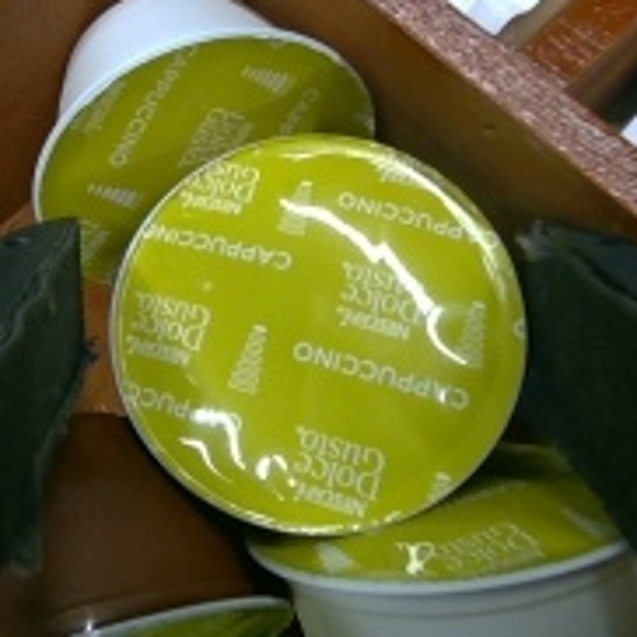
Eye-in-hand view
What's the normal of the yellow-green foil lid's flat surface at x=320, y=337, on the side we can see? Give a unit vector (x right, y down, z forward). (0.00, -0.18, -0.98)
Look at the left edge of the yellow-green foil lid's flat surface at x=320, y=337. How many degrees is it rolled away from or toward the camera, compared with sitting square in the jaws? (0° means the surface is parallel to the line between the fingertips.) Away by 7°.
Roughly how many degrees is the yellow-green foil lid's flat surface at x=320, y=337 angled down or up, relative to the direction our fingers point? Up by 35°.
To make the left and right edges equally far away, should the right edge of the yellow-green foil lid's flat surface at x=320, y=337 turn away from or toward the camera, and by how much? 0°.
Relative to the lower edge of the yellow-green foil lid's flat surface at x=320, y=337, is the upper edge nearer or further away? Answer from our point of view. Further away.
